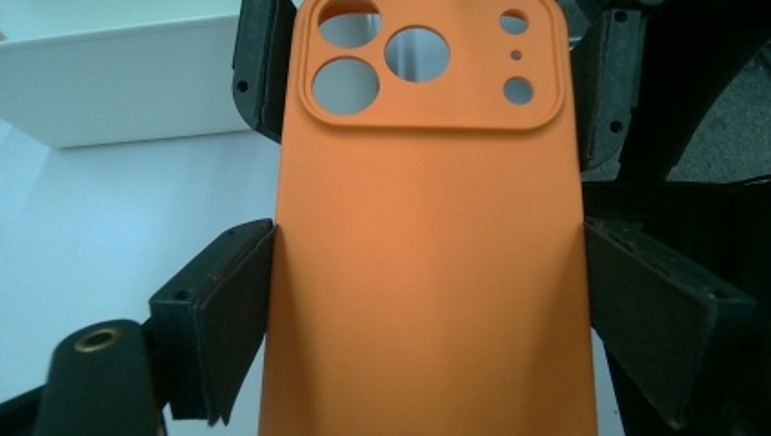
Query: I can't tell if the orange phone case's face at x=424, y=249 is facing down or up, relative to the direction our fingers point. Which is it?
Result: up
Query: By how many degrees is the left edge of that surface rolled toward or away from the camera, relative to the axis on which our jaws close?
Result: 0°
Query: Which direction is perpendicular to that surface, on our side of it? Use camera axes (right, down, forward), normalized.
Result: (-0.01, -0.21, -0.98)
